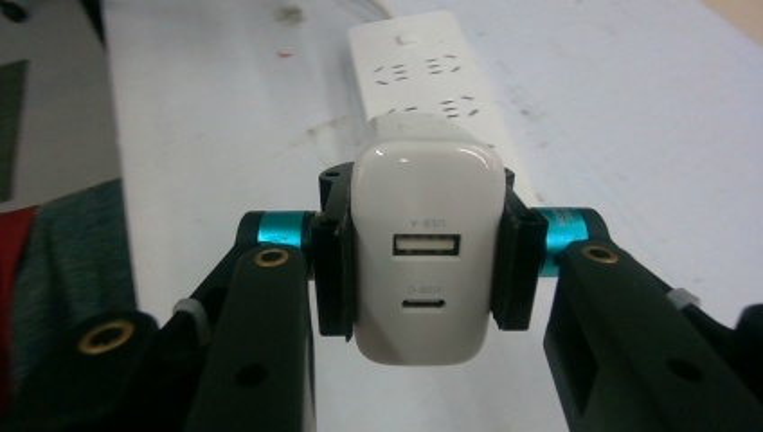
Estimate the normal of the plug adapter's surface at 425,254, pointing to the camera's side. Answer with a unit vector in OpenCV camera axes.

x=-0.01, y=0.28, z=-0.96

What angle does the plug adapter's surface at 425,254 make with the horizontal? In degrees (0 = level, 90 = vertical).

45°.

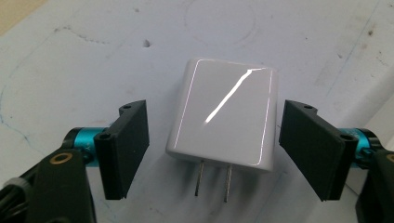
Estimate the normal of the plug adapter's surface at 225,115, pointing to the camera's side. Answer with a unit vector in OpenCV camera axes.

x=-0.04, y=-0.37, z=-0.93

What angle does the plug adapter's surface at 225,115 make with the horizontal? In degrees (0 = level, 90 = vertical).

1°.

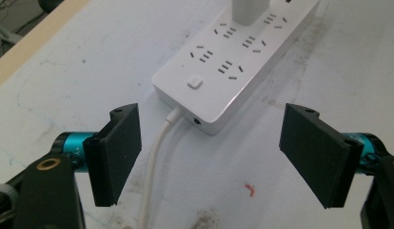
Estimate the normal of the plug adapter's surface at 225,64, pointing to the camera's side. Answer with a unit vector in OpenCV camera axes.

x=-0.10, y=-0.48, z=-0.87

